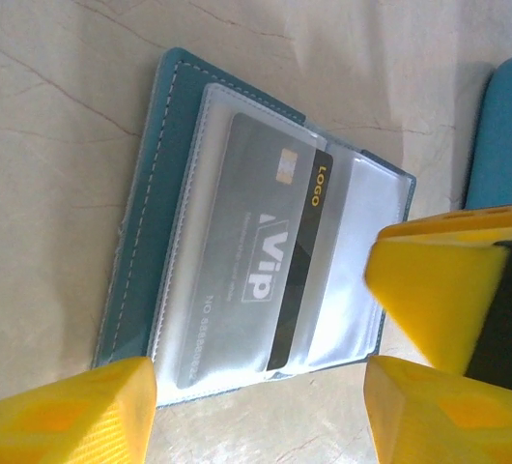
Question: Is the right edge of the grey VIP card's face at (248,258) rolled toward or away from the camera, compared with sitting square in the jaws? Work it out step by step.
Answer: Normal (right, down, forward): (0.69, 0.21, -0.70)
Line between the fingertips: (1.00, -0.01, 0.00)
Result: Away

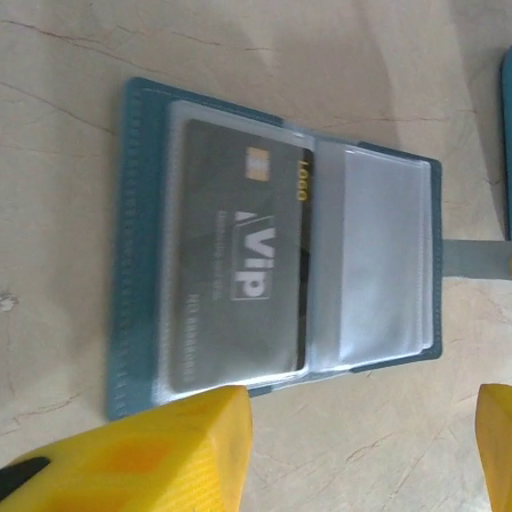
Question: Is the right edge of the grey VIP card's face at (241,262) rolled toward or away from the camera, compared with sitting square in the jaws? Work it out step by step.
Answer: Normal (right, down, forward): (0.54, 0.01, -0.84)
Line between the fingertips: (0.97, 0.00, -0.23)
Result: Away

